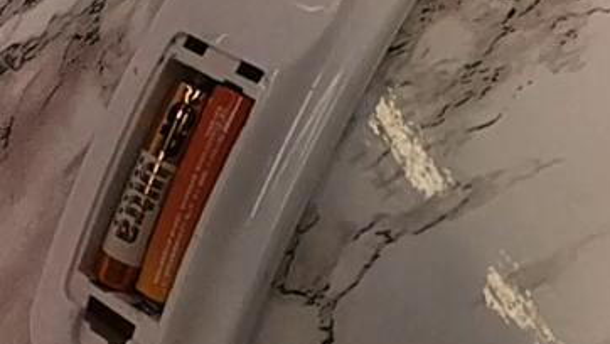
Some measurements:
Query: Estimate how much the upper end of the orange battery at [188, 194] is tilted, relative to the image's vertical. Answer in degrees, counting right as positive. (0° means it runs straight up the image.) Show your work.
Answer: Ends: upper [237, 92]; lower [147, 299]
Result: 23
